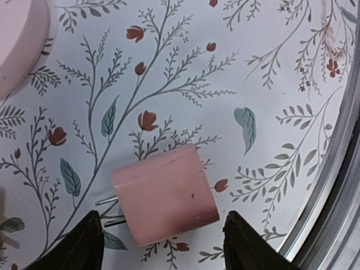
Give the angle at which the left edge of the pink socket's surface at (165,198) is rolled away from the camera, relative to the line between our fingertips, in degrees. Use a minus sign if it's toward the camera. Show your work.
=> Normal (right, down, forward): [0.03, -0.05, -1.00]
Line between the fingertips: [1.00, 0.00, 0.07]
Result: 3
